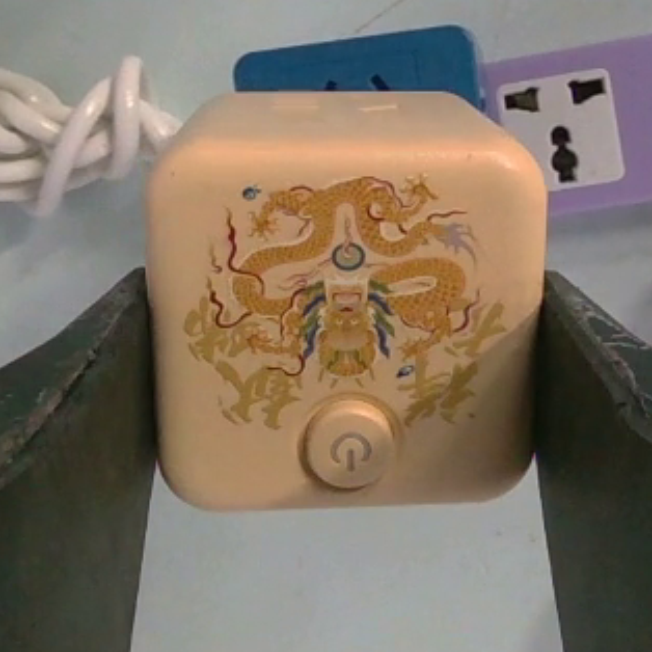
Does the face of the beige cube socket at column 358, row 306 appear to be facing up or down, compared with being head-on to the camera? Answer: down
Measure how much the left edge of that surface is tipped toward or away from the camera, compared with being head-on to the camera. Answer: 3° toward the camera
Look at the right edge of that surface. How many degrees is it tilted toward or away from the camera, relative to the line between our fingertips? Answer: 4° away from the camera
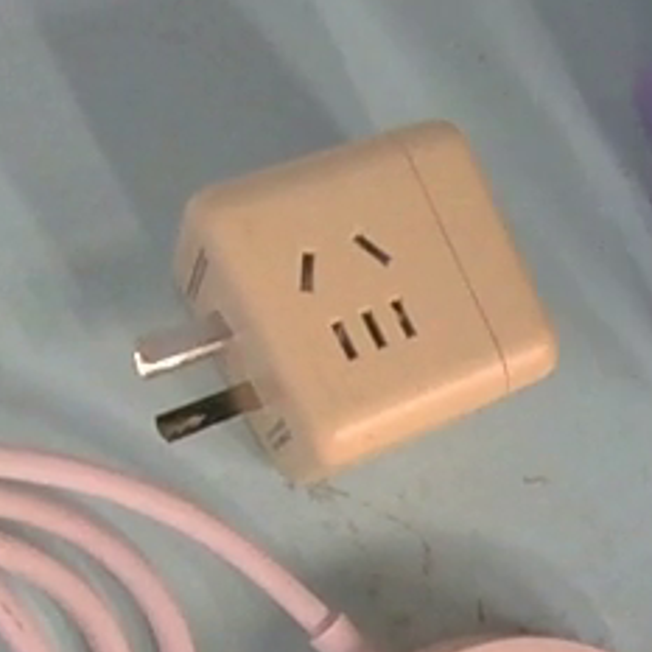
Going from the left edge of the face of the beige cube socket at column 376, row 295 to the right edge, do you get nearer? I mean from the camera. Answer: no
